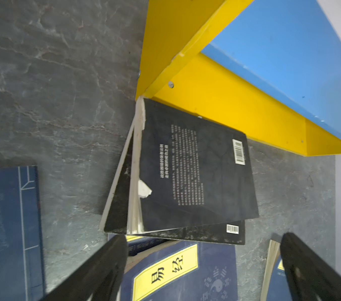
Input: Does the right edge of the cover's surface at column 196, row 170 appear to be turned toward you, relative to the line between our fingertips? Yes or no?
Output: no
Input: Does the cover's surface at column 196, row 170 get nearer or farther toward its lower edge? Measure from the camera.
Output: nearer
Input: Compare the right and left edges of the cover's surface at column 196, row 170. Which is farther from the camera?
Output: right
